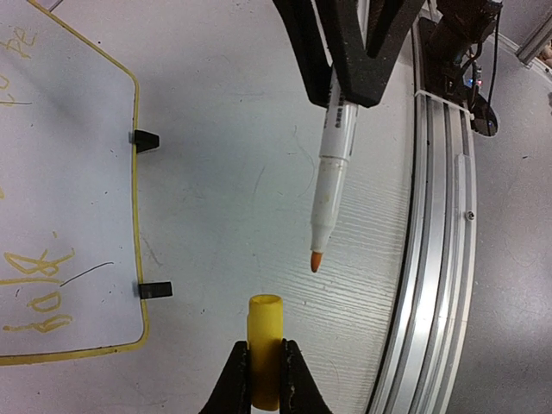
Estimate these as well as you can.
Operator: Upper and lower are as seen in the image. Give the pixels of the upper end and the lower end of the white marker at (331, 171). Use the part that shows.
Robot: (346, 71) and (313, 271)
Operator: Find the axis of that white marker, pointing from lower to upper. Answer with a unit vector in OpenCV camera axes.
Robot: x=0.17, y=-0.98, z=-0.10
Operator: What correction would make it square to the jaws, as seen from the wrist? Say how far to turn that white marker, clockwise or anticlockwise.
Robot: turn it 10° anticlockwise
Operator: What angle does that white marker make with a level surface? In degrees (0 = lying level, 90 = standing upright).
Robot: 26°
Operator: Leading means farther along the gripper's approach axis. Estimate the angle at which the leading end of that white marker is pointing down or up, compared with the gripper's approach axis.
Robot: 70° up
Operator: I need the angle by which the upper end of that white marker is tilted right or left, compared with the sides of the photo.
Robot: 9° right
